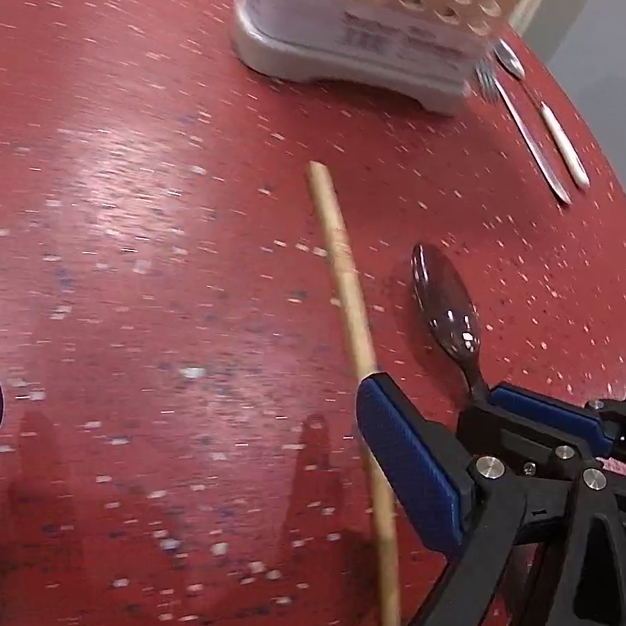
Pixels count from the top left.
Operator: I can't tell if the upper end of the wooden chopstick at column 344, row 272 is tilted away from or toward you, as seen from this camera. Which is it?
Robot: Away
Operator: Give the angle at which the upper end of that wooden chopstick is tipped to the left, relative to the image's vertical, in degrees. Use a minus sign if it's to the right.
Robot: 13
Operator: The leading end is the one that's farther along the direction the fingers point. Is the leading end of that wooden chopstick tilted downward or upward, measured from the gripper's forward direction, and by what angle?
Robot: Up by 44°
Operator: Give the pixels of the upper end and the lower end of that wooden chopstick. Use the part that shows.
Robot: column 314, row 160 and column 366, row 384
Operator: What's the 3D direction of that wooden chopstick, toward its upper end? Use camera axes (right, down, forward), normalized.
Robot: [-0.17, -0.92, 0.35]
